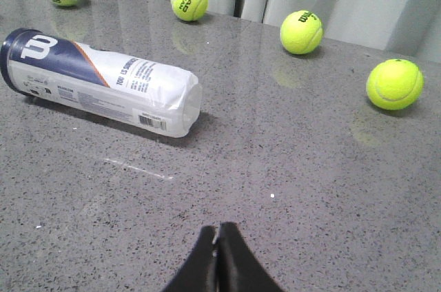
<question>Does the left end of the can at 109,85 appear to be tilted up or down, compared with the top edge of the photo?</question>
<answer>Up</answer>
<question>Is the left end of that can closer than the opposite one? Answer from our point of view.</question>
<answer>No</answer>
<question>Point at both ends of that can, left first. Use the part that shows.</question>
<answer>0,50 and 199,113</answer>
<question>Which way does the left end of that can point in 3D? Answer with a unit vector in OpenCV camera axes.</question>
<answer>(-0.94, -0.31, 0.16)</answer>
